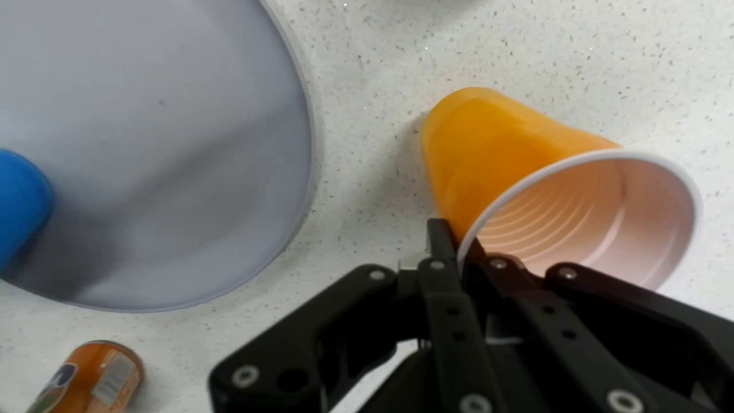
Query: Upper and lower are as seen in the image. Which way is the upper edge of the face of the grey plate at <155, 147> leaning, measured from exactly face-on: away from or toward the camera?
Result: Toward the camera
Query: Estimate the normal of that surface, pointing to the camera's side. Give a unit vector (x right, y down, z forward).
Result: [0.02, 0.42, -0.91]
